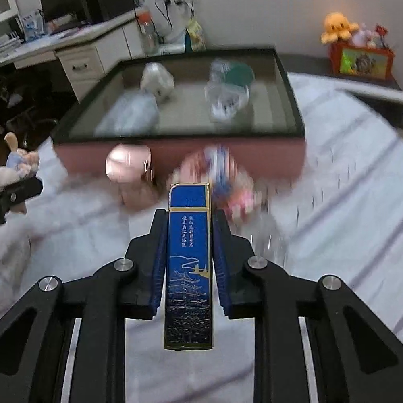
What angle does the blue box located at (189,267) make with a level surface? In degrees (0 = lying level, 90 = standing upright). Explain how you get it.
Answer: Ends: upper (191,183); lower (186,350)
Axis, lower to upper (right, down, forward): [0.00, -0.92, 0.40]
Up: [-0.12, -0.59, -0.80]
Result: 13 deg
